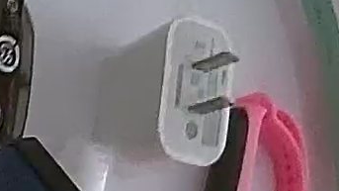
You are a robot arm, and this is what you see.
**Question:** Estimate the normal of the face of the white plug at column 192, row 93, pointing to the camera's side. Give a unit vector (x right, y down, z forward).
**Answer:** [0.55, -0.16, -0.82]

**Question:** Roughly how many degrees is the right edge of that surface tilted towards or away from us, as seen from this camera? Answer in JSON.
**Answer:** {"direction": "away", "degrees": 36}

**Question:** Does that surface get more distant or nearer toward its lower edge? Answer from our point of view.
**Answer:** Nearer

